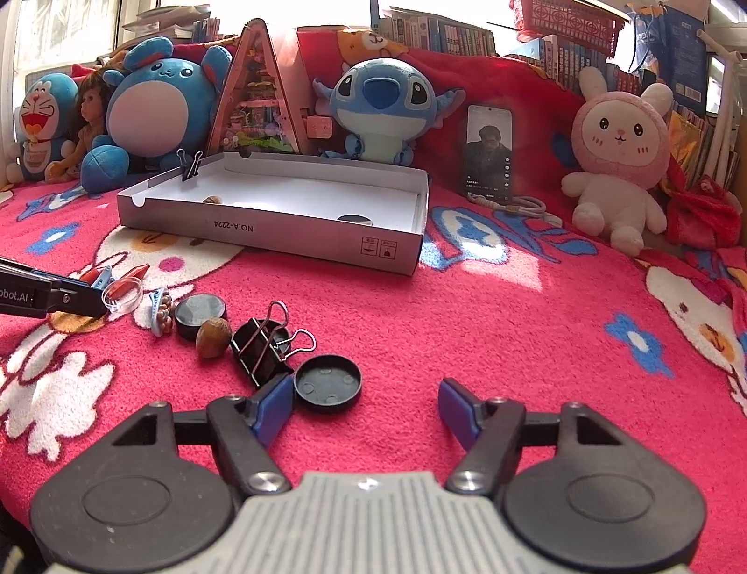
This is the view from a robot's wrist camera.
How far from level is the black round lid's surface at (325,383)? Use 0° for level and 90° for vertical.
3°.

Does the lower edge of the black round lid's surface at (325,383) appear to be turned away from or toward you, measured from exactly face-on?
Toward me.

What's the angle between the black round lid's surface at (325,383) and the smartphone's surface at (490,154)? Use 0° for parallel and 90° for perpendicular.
56°.

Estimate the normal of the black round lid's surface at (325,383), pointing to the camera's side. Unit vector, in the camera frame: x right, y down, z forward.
(0.09, -0.80, -0.59)

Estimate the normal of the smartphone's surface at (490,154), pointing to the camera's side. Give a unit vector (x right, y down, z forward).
(-0.17, 0.01, -0.99)

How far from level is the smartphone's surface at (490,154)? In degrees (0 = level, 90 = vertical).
59°.

